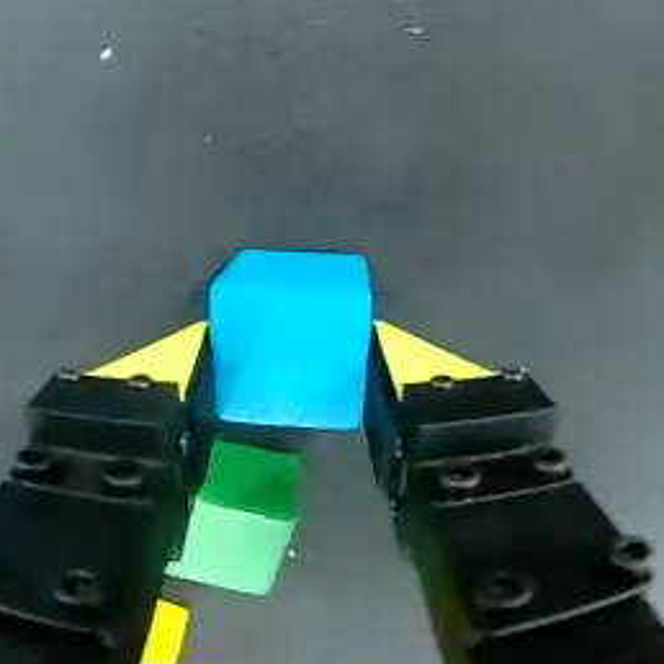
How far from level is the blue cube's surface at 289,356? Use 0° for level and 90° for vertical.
2°
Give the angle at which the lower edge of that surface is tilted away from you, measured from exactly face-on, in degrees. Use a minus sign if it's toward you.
22
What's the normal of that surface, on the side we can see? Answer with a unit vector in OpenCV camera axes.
x=0.02, y=0.34, z=-0.94
